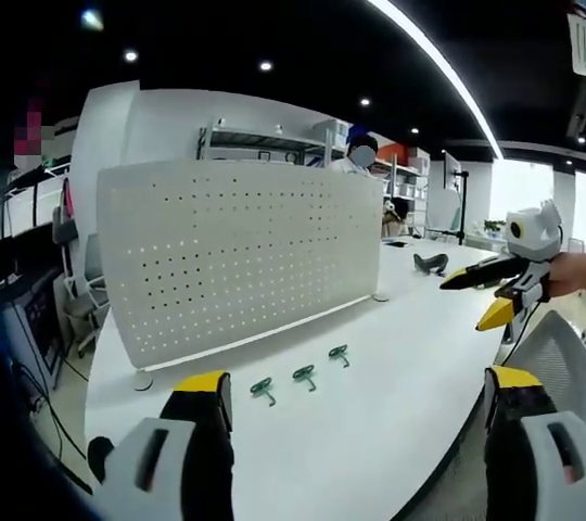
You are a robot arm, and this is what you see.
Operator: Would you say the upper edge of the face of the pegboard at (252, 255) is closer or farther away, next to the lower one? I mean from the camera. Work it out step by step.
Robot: Normal (right, down, forward): x=0.53, y=0.20, z=-0.82
Result: Closer
